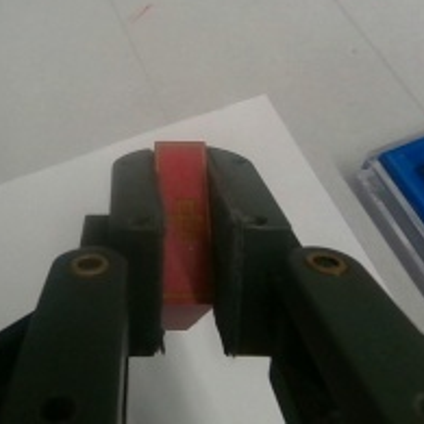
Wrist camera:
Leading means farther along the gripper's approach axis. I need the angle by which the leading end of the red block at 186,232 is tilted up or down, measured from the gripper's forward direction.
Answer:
up by 43 deg
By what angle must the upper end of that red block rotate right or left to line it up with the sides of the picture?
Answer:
turn it right by 2 deg
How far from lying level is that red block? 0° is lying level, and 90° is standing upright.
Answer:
2 deg
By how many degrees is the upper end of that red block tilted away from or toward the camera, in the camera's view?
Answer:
away by 22 deg
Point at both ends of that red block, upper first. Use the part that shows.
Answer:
182,141 and 190,329
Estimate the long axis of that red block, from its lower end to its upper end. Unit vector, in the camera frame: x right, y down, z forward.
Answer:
[-0.06, -0.92, 0.40]
